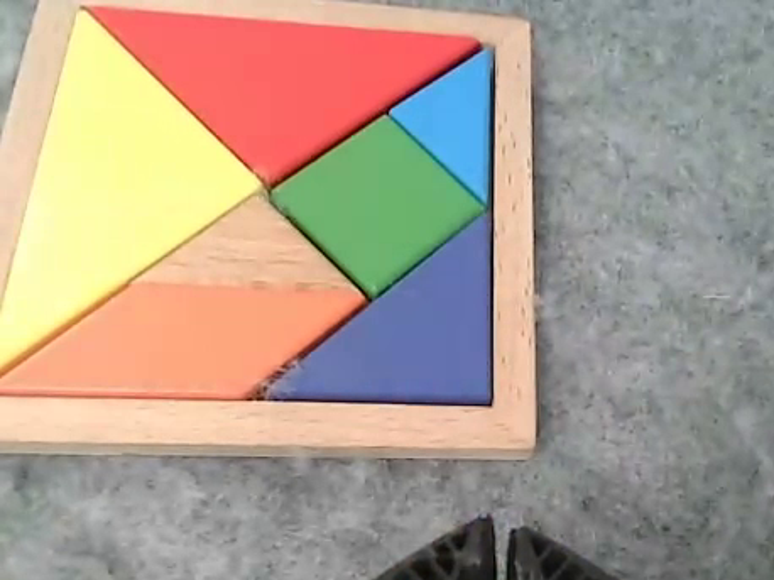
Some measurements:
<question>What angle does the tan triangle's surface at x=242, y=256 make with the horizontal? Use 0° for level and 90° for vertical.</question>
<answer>2°</answer>
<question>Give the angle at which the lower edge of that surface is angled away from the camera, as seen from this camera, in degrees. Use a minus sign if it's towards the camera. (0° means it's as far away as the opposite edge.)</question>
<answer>-30</answer>
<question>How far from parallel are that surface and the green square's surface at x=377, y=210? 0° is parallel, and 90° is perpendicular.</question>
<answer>1°</answer>
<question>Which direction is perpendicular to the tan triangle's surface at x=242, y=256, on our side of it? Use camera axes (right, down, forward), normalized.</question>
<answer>(-0.06, -0.46, -0.89)</answer>
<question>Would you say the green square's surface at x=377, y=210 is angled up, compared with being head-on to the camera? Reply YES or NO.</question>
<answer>YES</answer>
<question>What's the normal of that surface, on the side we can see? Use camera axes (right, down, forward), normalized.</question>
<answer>(-0.08, -0.45, -0.89)</answer>
